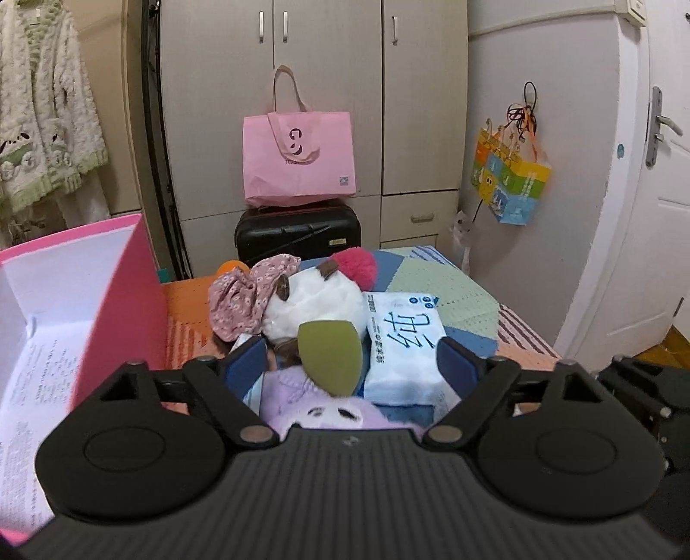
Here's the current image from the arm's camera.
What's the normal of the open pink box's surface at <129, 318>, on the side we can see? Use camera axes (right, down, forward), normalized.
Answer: x=0.92, y=-0.20, z=0.33
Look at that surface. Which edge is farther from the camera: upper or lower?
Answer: Upper.
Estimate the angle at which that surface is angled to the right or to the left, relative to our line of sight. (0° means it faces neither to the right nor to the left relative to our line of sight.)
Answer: Right by 70 degrees.
